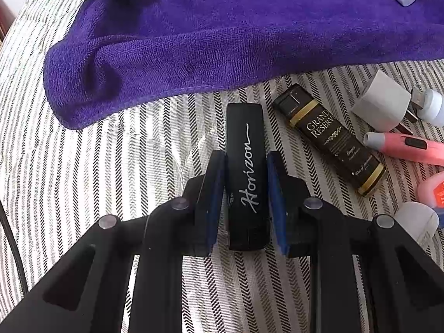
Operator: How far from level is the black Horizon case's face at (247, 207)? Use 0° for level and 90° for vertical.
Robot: 2 degrees
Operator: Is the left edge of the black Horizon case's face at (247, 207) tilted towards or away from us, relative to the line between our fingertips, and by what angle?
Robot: Towards us by 1 degree
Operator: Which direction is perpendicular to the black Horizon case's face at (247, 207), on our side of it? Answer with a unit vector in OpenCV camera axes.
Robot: [-0.05, -0.17, -0.98]
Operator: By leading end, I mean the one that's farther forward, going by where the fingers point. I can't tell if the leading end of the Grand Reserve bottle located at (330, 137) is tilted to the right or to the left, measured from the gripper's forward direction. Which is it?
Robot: To the left
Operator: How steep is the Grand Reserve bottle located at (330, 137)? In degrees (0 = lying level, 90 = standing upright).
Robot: 1 degree
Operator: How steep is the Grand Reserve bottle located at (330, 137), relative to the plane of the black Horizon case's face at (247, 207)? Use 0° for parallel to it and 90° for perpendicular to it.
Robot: 3 degrees
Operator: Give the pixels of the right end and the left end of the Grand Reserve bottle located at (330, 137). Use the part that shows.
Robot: (377, 184) and (282, 91)
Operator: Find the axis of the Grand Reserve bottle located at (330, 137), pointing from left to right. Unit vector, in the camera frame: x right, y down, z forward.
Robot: [0.63, 0.75, -0.22]
